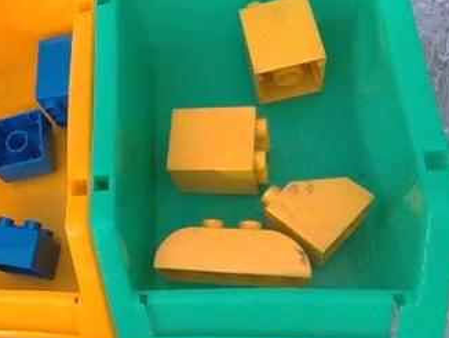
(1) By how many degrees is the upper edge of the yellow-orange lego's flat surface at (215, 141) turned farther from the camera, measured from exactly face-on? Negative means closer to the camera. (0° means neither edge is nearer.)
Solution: 24
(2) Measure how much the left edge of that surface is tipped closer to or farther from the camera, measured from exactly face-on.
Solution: 8 deg farther
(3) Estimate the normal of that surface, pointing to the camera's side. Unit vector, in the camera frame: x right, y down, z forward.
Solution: x=-0.10, y=-0.37, z=-0.92
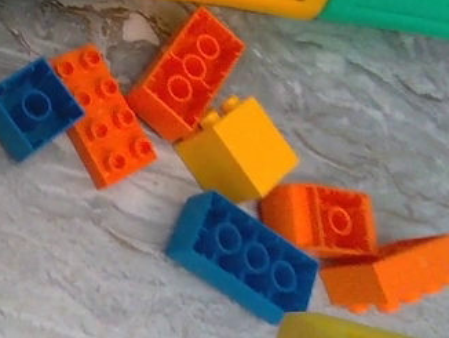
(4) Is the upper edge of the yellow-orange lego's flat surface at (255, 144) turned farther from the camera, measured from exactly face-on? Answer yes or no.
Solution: yes
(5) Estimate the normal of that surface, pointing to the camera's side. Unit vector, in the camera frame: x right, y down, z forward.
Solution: x=0.61, y=-0.24, z=-0.75
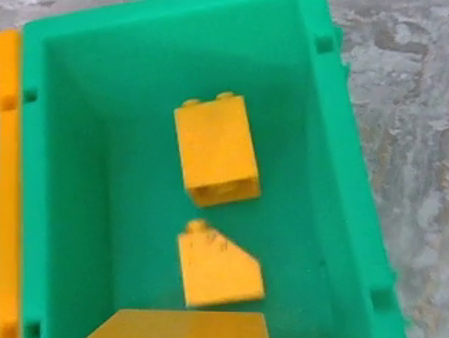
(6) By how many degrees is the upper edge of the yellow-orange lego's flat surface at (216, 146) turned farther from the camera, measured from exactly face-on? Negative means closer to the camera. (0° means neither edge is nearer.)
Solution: 21
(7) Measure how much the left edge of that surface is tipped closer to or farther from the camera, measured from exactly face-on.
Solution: 8 deg farther
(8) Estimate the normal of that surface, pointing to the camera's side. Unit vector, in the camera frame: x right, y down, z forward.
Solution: x=-0.11, y=-0.31, z=-0.94
